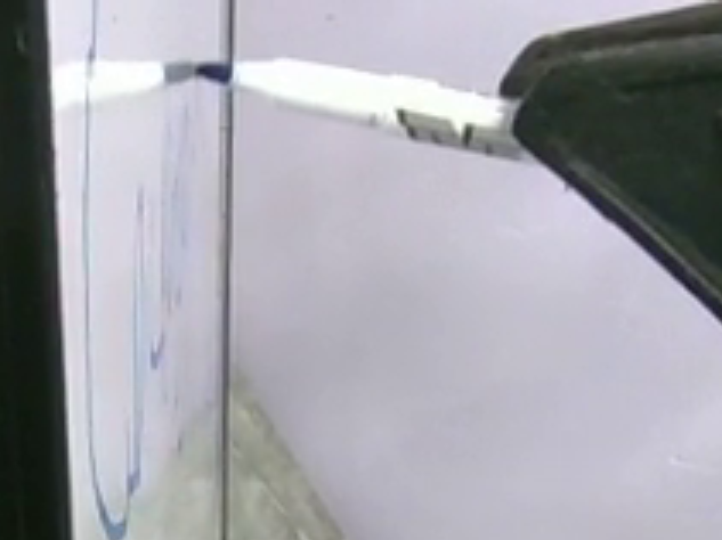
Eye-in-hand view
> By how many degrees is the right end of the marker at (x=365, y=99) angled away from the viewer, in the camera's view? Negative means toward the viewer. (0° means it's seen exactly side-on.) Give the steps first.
Ends: right (x=531, y=134); left (x=201, y=64)
Axis, left to right (right, down, forward): x=0.97, y=0.21, z=0.15
Result: 8
